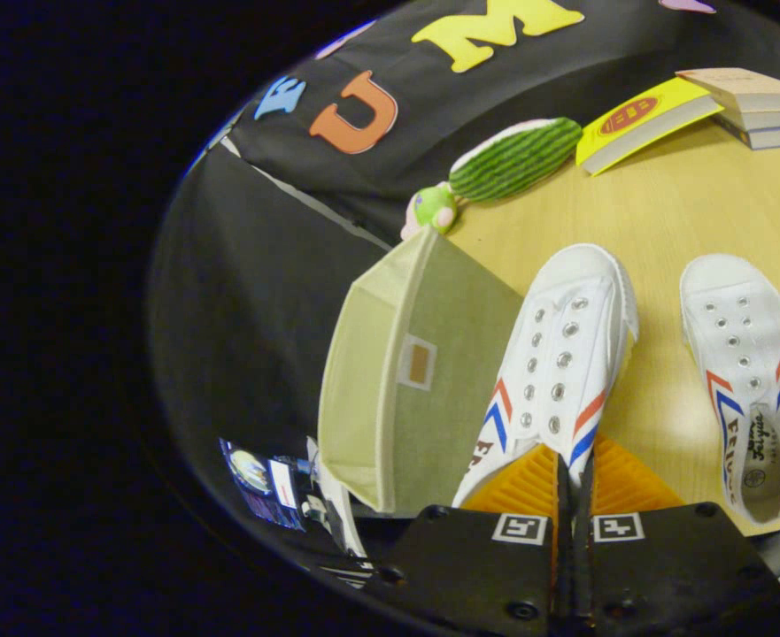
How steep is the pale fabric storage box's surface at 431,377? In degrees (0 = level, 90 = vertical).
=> 88 degrees
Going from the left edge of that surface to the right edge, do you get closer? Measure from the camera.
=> no
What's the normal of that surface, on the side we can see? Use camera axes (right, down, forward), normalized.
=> (0.49, -0.23, -0.84)
